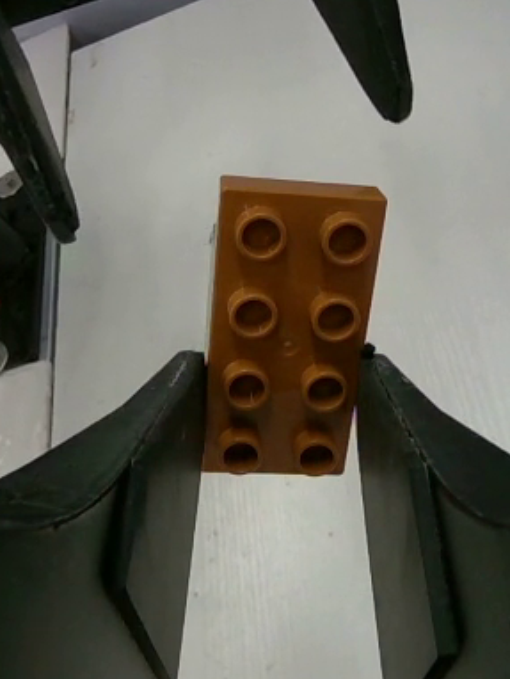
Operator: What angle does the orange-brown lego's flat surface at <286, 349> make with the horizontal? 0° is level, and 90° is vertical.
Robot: 53°
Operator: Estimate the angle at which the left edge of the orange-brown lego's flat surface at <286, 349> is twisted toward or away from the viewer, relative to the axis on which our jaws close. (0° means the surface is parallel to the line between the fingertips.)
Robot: toward by 4°
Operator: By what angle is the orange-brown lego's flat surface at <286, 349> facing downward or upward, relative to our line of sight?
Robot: down by 26°
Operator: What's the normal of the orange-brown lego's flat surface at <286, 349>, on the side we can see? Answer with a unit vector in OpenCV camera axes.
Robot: x=0.03, y=0.42, z=-0.91
